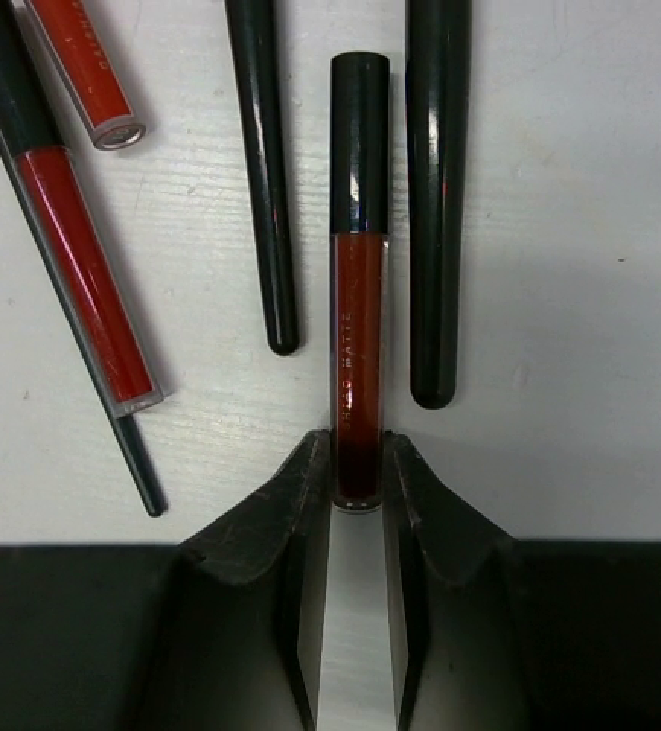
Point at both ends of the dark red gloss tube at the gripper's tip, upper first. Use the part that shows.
(x=360, y=52) and (x=355, y=510)
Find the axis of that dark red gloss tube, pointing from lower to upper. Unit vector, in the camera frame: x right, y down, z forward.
[0.00, -0.98, -0.18]
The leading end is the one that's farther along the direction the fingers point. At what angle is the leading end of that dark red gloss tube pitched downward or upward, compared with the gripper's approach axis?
up by 51°
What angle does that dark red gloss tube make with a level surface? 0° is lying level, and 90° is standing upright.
1°
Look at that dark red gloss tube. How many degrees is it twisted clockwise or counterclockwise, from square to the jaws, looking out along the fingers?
CW by 2°
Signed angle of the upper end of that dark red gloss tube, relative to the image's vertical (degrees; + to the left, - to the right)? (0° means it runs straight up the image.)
-1
